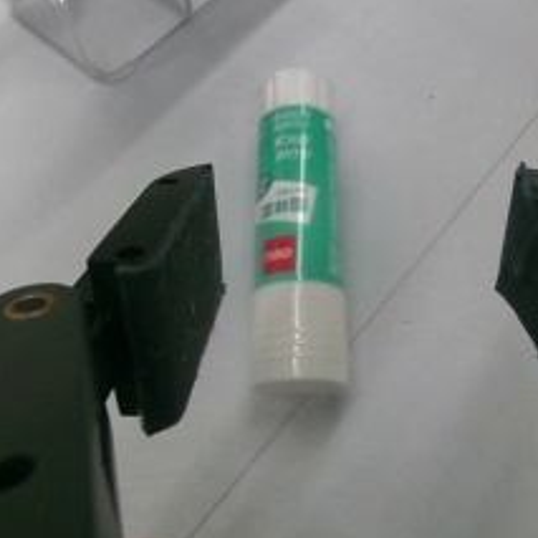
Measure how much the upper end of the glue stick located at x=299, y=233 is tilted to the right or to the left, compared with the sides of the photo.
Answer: 0 degrees.
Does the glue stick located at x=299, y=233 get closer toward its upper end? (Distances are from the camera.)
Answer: Nope.
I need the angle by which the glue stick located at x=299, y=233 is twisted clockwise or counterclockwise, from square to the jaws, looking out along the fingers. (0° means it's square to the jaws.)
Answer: 1 degree counterclockwise.
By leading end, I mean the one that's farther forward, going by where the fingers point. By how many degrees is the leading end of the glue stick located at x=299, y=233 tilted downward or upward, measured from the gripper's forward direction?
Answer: 50 degrees upward.
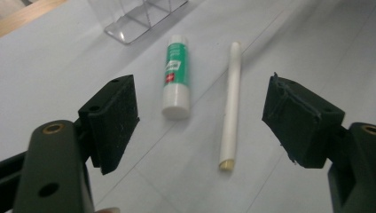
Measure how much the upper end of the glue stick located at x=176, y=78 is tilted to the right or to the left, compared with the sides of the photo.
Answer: 1 degree to the right.
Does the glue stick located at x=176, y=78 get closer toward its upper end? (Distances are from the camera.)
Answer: Nope.
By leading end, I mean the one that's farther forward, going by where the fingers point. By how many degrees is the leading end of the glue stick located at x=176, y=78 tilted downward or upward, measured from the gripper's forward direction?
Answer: 43 degrees upward.
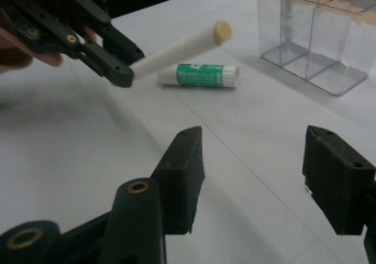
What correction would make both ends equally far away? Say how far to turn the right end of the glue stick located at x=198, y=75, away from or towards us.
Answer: Turn it 22 degrees away from us.
